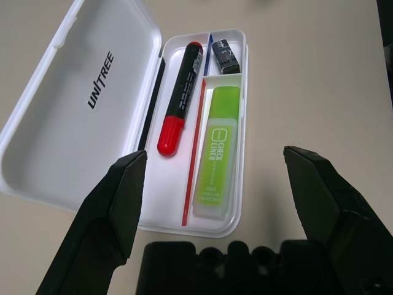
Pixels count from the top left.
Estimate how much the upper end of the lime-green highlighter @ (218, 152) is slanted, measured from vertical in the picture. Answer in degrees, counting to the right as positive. 8
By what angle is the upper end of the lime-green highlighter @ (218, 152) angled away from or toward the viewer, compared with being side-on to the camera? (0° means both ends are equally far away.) away by 27 degrees
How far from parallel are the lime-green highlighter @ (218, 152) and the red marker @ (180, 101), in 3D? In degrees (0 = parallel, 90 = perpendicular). 3 degrees
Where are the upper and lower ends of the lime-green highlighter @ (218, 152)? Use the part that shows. (227, 85) and (209, 218)
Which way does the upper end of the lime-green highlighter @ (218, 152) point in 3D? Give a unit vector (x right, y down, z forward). [0.16, -0.89, 0.43]
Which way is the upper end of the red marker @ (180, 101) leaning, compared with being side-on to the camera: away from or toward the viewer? away
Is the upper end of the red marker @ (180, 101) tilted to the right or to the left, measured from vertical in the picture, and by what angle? right by 16 degrees
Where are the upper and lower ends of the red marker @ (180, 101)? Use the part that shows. (196, 42) and (165, 156)
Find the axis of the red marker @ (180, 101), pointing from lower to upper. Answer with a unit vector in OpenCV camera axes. [0.20, -0.90, 0.40]
